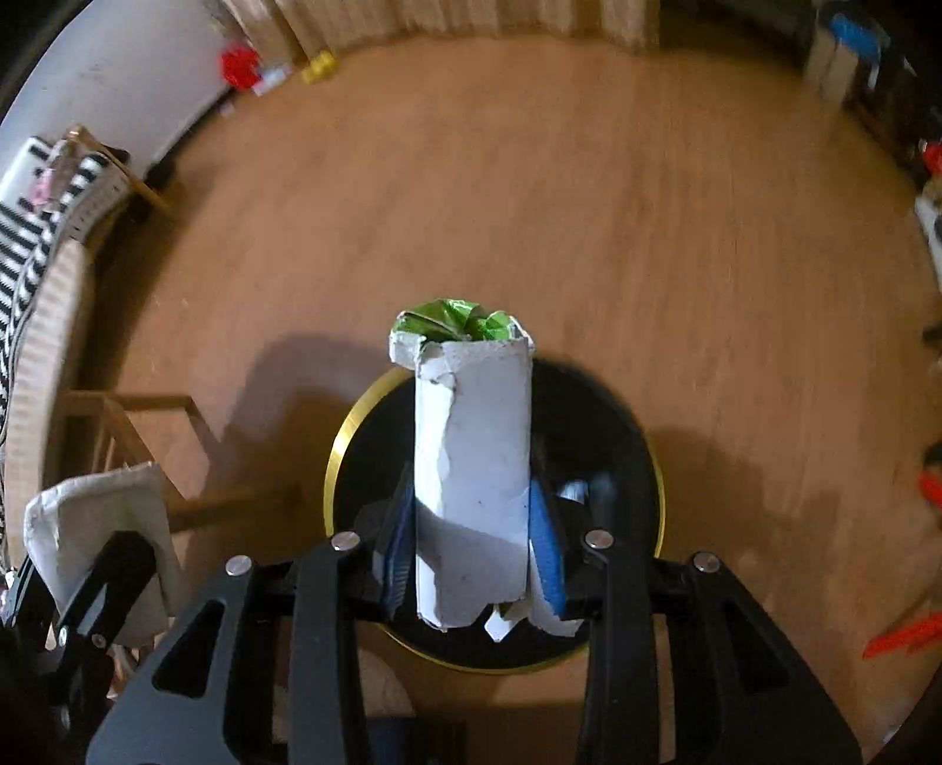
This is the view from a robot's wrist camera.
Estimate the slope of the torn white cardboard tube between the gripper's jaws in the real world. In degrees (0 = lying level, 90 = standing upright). 11°
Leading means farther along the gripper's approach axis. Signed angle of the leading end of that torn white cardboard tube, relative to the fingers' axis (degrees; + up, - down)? 71
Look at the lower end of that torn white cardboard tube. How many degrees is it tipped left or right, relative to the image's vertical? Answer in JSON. {"direction": "none", "degrees": 0}
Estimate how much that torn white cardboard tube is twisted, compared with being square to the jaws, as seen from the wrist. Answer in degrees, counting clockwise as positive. 0
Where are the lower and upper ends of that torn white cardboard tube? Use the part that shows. x=471, y=632 and x=473, y=314
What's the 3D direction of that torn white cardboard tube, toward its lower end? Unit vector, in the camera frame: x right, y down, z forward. (-0.01, 1.00, -0.08)
